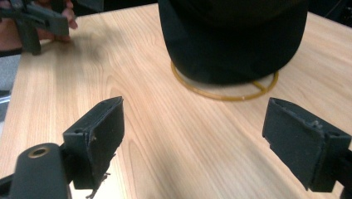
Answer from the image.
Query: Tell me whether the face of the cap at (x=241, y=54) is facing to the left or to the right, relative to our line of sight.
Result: right
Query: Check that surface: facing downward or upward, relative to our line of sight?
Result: down
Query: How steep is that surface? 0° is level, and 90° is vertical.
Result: 70 deg
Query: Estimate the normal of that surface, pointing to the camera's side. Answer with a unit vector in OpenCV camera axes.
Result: [0.20, 0.43, -0.88]
